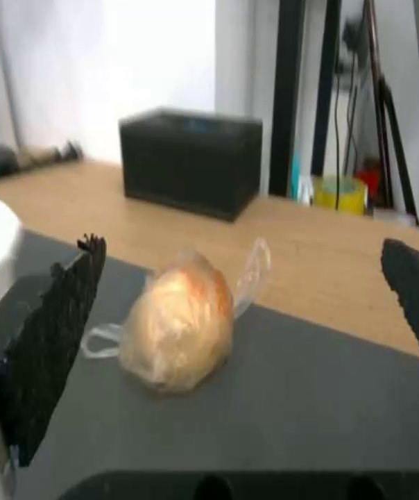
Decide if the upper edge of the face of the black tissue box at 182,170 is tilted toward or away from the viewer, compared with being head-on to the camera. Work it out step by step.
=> Normal (right, down, forward): x=-0.45, y=0.39, z=-0.81
Result: toward the viewer
